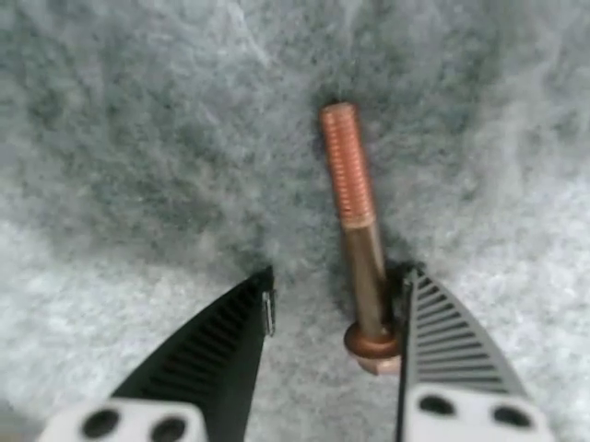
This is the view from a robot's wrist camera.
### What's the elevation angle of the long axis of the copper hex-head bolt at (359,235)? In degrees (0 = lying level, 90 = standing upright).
6°

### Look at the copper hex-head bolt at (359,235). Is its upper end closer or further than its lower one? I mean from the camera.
closer

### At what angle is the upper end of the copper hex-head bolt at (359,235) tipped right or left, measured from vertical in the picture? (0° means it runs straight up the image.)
left by 10°

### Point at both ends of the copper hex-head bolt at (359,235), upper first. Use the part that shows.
(337,103) and (382,373)

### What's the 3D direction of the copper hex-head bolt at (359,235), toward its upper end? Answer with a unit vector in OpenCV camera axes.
(-0.20, -0.93, -0.32)

